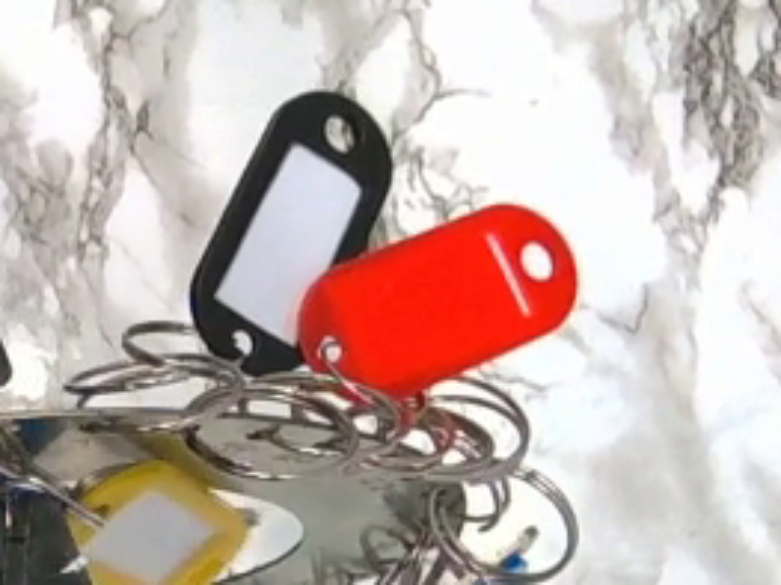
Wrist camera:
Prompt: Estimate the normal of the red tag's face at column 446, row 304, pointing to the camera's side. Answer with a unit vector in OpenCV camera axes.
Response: x=0.45, y=-0.29, z=-0.85

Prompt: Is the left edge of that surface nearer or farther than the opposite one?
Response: Nearer.

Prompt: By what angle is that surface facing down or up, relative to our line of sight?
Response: 19 degrees up.

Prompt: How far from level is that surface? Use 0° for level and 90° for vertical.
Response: 27 degrees.

